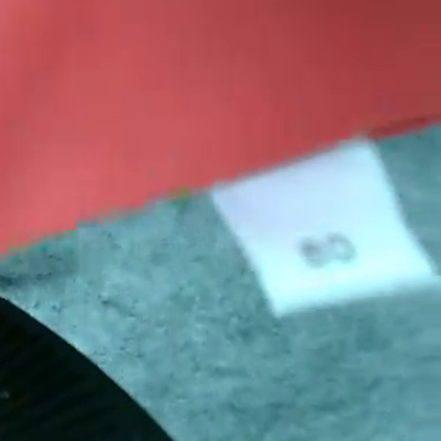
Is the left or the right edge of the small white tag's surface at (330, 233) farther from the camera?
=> right
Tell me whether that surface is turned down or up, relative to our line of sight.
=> down
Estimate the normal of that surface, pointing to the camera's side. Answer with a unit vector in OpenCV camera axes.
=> (0.30, 0.59, -0.75)
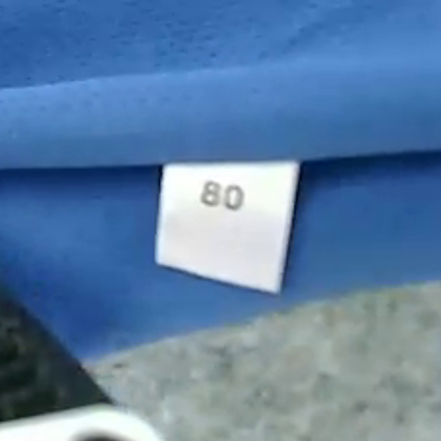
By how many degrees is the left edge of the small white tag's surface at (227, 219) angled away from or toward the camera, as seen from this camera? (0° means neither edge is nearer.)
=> toward by 4 degrees
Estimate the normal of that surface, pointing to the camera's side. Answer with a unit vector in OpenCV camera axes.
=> (0.06, 0.42, -0.91)
